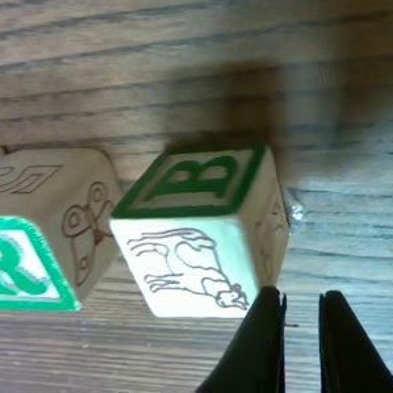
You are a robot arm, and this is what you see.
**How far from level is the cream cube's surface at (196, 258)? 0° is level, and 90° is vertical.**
4 deg.

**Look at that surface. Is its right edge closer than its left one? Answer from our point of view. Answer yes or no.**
Yes.

